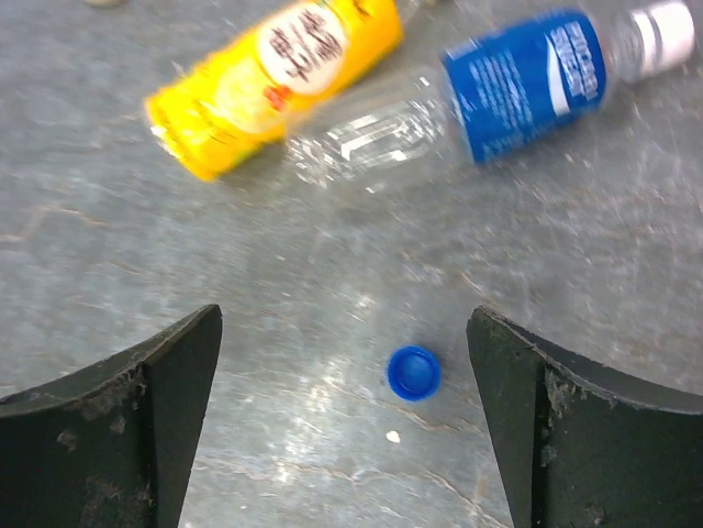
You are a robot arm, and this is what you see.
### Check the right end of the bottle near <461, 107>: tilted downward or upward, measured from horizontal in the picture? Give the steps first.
Ends: right <692, 19>; left <290, 171>
Result: upward

